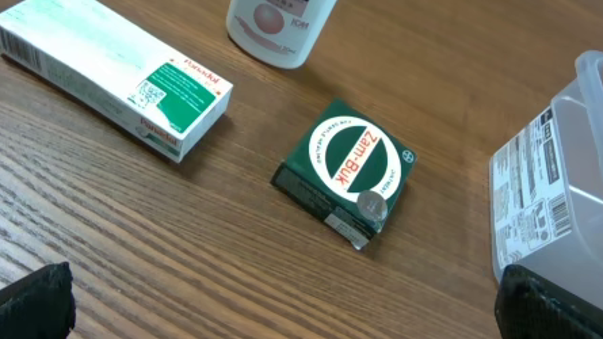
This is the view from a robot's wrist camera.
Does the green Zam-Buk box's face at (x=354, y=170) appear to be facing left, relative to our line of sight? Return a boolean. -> False
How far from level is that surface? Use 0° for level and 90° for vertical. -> 5°
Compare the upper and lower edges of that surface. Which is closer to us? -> Lower
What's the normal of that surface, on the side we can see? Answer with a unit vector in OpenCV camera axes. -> [0.30, -0.45, -0.84]
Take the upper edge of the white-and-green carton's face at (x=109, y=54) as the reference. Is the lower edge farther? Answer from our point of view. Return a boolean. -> False
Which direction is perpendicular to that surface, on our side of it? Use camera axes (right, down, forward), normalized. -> [0.30, -0.52, -0.80]
